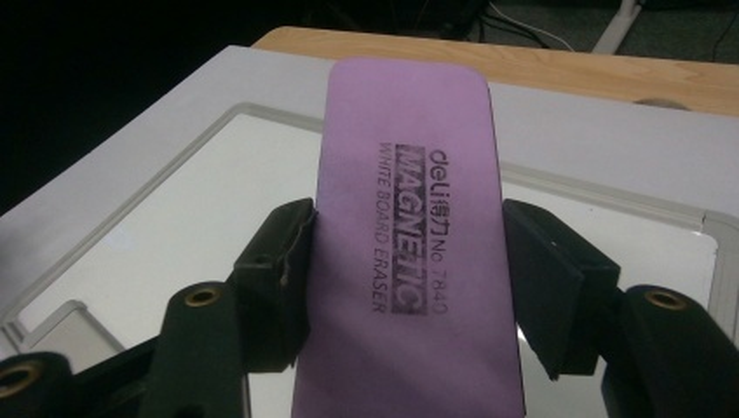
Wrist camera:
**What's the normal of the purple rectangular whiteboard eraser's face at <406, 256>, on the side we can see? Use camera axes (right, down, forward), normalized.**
[0.00, -0.38, -0.93]

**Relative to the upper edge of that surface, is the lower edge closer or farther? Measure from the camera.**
Closer

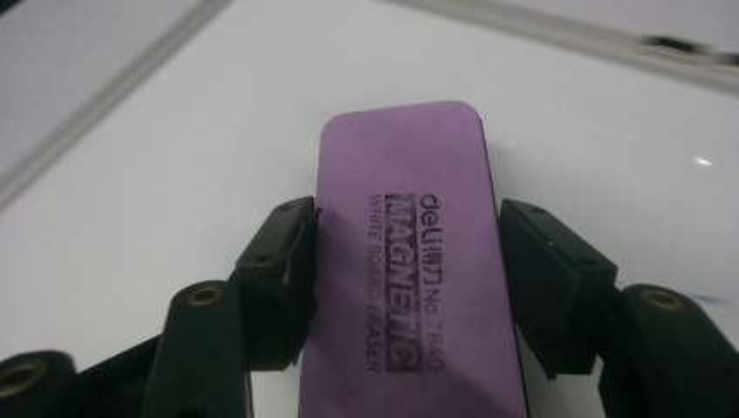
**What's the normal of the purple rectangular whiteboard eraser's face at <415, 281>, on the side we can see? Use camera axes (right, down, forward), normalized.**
[-0.16, -0.40, -0.90]

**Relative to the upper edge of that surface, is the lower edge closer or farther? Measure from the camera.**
Closer

